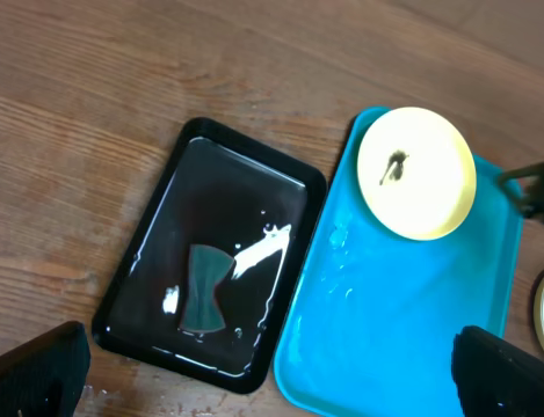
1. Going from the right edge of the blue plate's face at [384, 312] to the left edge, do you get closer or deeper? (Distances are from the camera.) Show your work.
Normal (right, down, forward): (0.27, -0.20, -0.94)
Result: Closer.
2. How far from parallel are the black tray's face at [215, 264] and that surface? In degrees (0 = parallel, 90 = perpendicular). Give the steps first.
Normal (right, down, forward): (0.27, -0.20, -0.94)
Other normal: (0.27, -0.20, -0.94)
Result: 0 deg.
